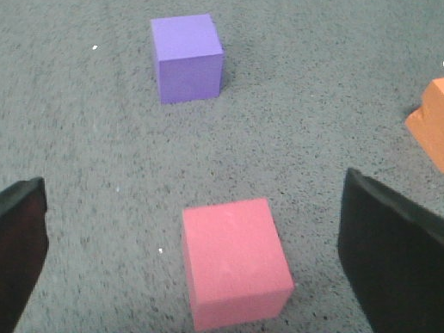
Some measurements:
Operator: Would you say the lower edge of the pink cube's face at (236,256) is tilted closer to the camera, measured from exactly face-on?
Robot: Yes.
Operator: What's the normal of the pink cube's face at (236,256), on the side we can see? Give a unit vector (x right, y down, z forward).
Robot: x=0.07, y=-0.54, z=-0.84
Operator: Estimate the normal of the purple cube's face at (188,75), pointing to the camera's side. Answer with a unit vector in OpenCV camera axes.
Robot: x=0.22, y=0.83, z=-0.51
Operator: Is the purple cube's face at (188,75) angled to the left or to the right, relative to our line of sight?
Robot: Right.
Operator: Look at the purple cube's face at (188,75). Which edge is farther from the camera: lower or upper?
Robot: Lower.
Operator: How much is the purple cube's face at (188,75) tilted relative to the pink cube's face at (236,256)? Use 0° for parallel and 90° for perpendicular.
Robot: 90°.
